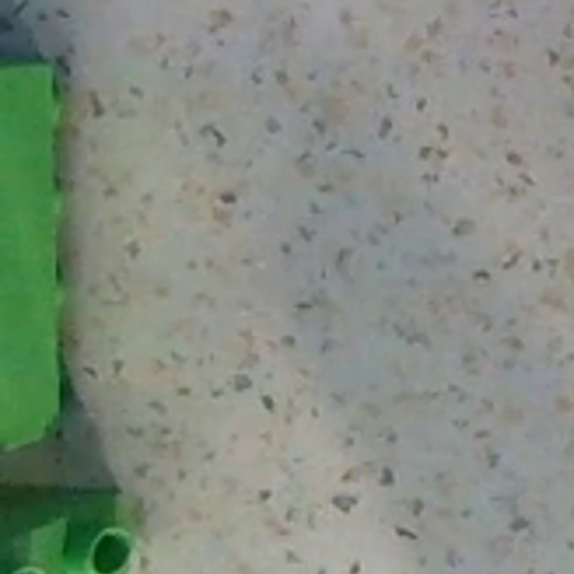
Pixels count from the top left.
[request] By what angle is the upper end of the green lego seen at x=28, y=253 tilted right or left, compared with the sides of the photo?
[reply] 0 degrees
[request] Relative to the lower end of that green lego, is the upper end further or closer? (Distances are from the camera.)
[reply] closer
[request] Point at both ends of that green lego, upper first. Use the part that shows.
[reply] x=27, y=64 and x=30, y=445
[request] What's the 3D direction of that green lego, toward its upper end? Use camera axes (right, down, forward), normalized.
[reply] (-0.01, -0.97, -0.23)
